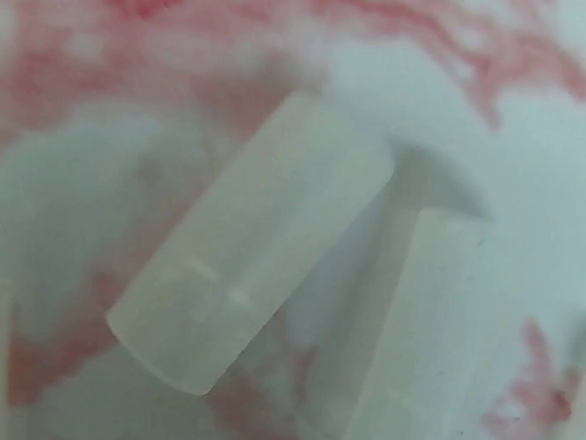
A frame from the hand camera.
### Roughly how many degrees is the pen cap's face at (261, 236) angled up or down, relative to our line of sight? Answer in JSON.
{"direction": "down", "degrees": 3}

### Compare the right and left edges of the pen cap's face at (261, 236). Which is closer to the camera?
the left edge

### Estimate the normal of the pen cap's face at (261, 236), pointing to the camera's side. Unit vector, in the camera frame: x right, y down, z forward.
(0.26, 0.03, -0.96)

